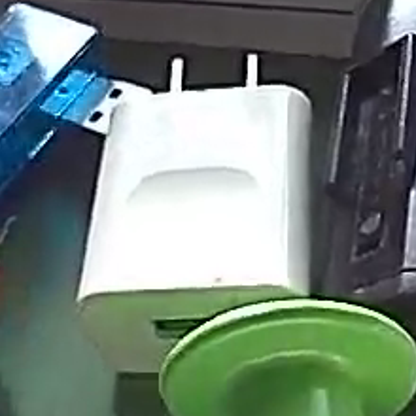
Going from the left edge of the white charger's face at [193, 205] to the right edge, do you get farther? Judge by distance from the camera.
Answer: No.
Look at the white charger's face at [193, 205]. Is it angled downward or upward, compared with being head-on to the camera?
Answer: Up.
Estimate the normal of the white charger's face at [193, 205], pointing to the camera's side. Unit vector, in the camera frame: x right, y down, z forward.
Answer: [-0.23, -0.63, -0.74]
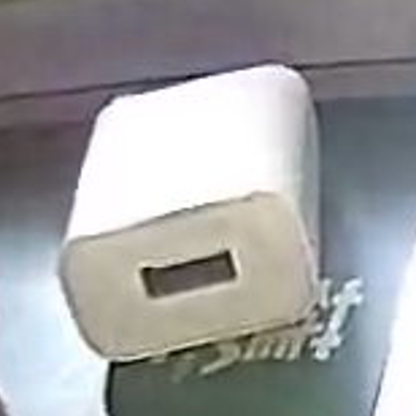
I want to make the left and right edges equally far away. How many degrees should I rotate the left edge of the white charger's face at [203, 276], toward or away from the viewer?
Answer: Turn it 4° toward the viewer.
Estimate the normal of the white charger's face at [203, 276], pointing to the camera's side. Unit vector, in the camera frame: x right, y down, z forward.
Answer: [-0.07, 0.43, -0.90]
